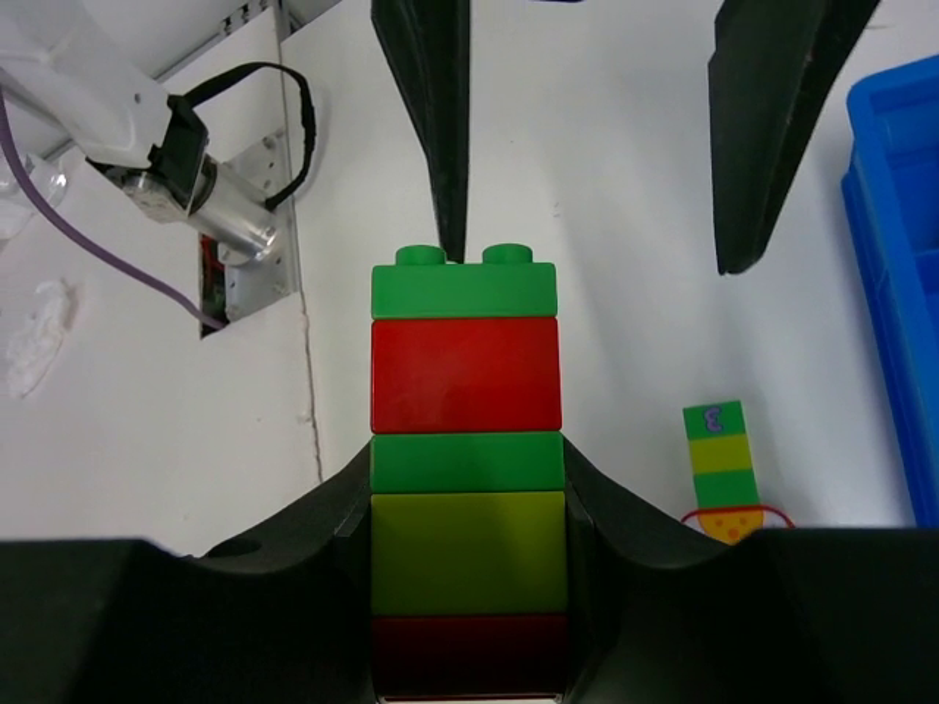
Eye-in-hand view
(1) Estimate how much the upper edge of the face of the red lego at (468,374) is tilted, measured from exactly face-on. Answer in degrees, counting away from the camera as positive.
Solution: 7
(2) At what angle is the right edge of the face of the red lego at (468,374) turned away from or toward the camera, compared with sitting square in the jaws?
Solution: 0 degrees
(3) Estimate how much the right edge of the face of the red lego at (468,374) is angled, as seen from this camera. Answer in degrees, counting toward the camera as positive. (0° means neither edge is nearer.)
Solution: 0
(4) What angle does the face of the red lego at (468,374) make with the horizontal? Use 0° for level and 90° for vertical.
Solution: 27 degrees
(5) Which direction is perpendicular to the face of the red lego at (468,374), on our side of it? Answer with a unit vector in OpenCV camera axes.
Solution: x=-0.01, y=-0.17, z=-0.99
